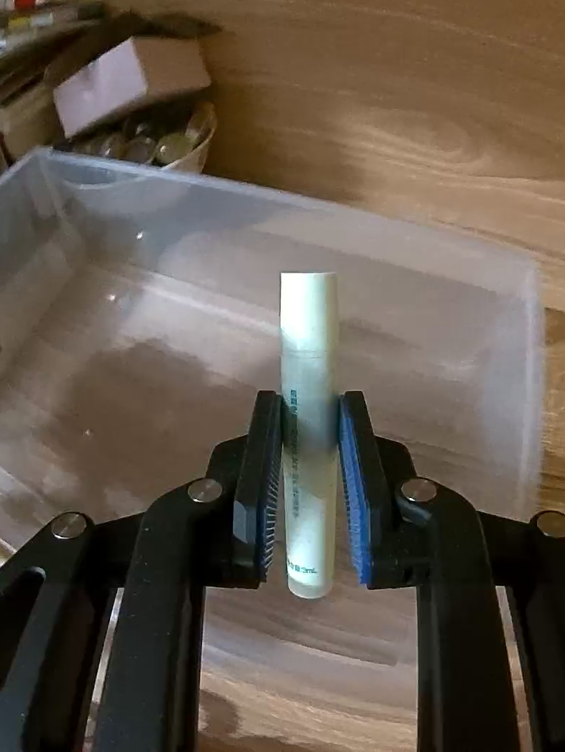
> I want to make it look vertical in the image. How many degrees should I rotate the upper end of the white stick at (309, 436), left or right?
turn it right by 1°
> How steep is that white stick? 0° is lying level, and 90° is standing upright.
44°
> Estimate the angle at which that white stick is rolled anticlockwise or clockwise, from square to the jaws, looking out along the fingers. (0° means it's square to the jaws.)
anticlockwise by 1°
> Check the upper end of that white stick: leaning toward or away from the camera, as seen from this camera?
toward
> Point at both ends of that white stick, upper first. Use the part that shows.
(306, 272) and (312, 598)
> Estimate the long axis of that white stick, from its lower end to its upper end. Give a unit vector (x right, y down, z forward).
x=-0.03, y=-0.97, z=-0.25
